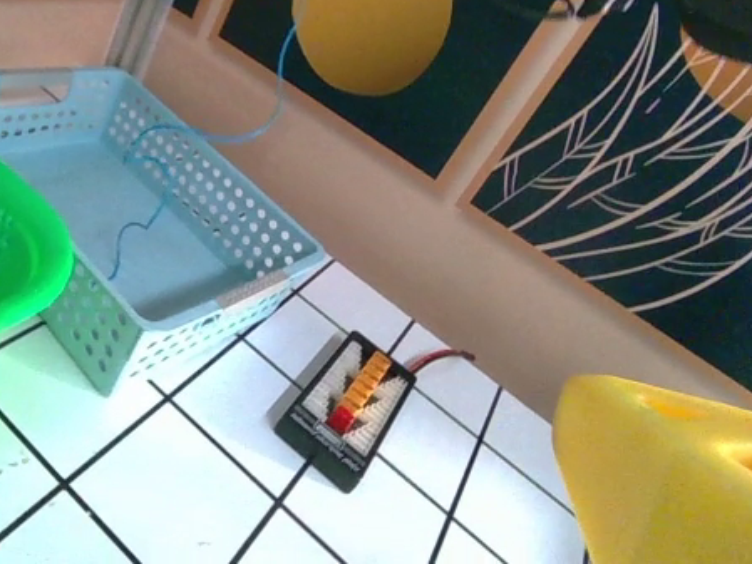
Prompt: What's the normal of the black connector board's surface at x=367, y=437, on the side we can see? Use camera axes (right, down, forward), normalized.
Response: x=0.50, y=-0.72, z=-0.48

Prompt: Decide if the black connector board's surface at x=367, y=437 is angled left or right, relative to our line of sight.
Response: right

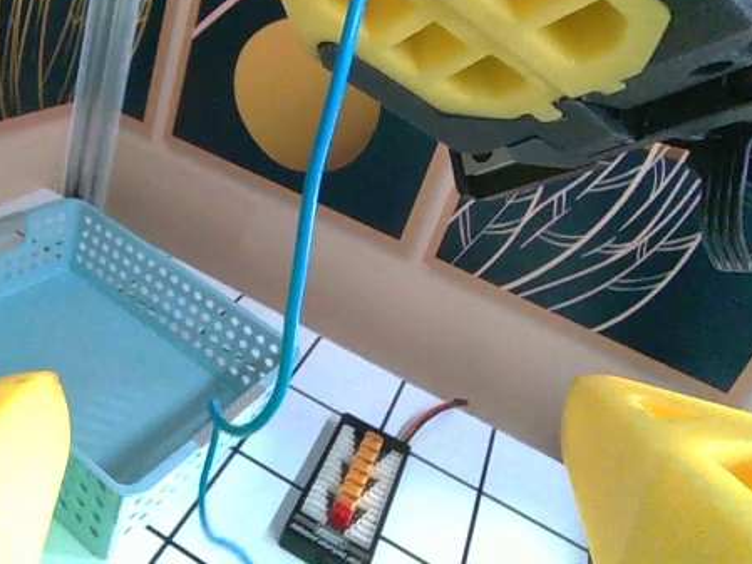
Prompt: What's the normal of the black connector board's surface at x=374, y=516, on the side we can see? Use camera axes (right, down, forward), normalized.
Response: x=0.33, y=-0.81, z=-0.49

